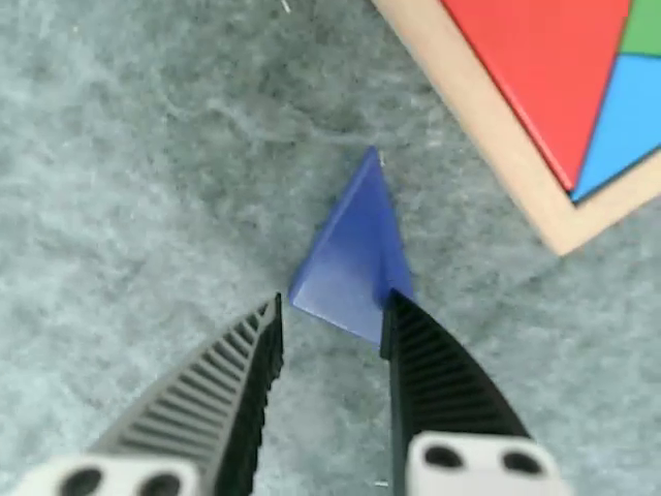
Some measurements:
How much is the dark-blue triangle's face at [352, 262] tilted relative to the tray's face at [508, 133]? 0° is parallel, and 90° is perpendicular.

3°

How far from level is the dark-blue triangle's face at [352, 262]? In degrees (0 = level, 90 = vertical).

5°

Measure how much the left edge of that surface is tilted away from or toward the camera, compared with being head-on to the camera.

8° toward the camera

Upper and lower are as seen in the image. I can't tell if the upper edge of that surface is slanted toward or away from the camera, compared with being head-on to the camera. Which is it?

toward the camera

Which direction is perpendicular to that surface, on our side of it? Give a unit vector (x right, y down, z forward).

x=0.08, y=0.36, z=-0.93

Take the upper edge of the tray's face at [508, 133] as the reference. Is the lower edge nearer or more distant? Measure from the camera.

more distant

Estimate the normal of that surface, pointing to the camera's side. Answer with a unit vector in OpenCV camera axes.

x=0.06, y=0.41, z=-0.91

